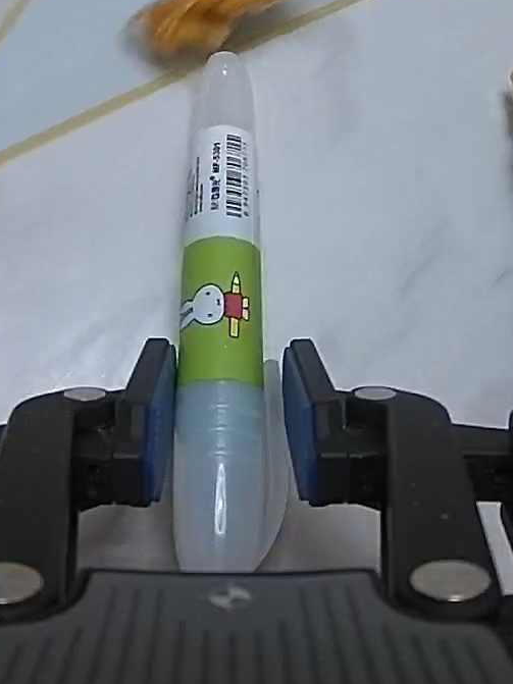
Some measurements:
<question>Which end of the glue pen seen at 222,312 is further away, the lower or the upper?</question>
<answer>Upper</answer>
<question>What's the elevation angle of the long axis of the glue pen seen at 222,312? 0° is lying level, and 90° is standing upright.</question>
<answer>11 deg</answer>
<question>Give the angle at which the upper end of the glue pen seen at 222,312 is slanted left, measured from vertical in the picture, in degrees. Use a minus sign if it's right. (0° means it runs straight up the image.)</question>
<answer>0</answer>
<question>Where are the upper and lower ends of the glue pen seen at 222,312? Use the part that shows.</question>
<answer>222,52 and 222,571</answer>
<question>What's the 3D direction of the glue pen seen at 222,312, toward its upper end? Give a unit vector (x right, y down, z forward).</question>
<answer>(-0.02, -0.88, 0.47)</answer>
